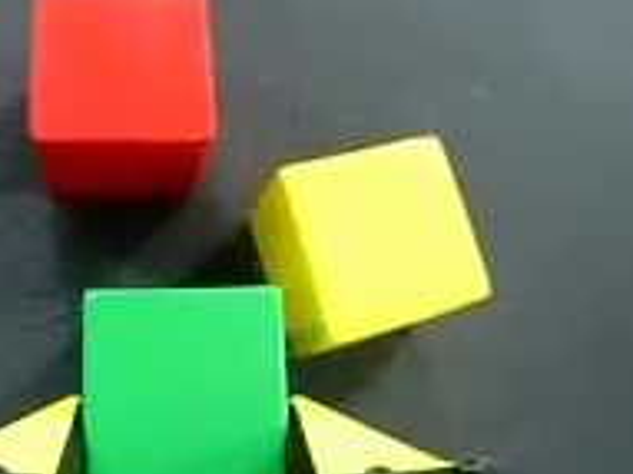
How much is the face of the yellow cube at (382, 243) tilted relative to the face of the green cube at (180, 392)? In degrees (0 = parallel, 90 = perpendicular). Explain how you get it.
Normal (right, down, forward): [0.27, -0.24, -0.93]
Other normal: [0.20, -0.23, -0.95]
Result: 4°

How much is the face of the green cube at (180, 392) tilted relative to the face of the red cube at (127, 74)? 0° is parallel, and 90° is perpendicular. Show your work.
Normal (right, down, forward): [0.20, -0.23, -0.95]
Other normal: [0.27, -0.23, -0.93]
Result: 4°

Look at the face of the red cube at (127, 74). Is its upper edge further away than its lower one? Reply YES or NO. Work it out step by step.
Normal (right, down, forward): [0.27, -0.23, -0.93]
Result: YES

